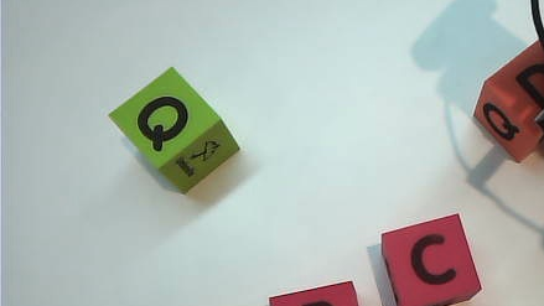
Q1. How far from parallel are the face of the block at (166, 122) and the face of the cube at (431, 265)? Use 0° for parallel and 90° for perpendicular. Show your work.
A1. Normal (right, down, forward): (-0.19, -0.37, -0.91)
Other normal: (-0.18, -0.38, -0.91)
Result: 1°

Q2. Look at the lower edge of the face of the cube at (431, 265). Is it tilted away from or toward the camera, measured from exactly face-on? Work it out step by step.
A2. Normal (right, down, forward): (-0.18, -0.38, -0.91)
Result: toward the camera

